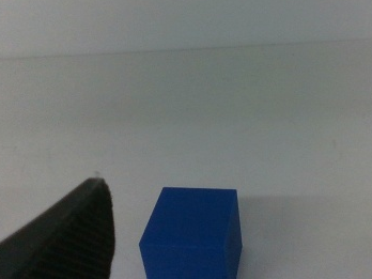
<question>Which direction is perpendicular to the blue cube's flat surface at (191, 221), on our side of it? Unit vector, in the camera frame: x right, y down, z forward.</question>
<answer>[-0.13, -0.82, -0.56]</answer>
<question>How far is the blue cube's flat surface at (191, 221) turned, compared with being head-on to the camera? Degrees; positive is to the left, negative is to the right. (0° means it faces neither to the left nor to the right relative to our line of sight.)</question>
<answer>11</answer>
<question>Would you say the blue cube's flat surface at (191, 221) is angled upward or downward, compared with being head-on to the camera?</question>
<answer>upward</answer>
